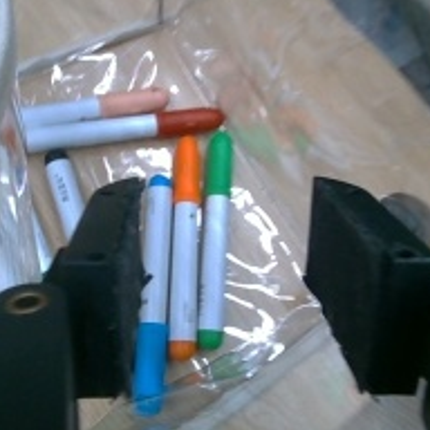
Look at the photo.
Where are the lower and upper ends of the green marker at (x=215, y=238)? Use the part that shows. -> (x=209, y=348) and (x=220, y=132)
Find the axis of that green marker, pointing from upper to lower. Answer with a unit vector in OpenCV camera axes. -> x=-0.05, y=0.94, z=-0.34
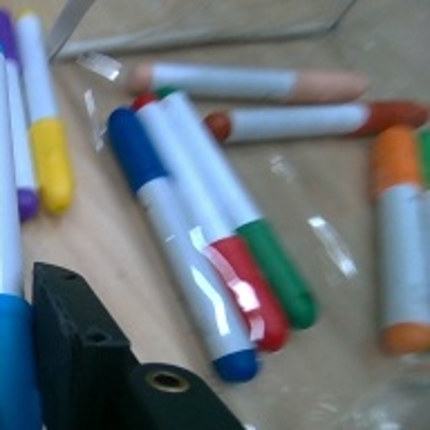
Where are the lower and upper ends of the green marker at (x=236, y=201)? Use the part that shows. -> (x=313, y=324) and (x=165, y=88)
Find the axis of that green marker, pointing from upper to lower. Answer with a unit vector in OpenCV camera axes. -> x=0.45, y=0.82, z=-0.35
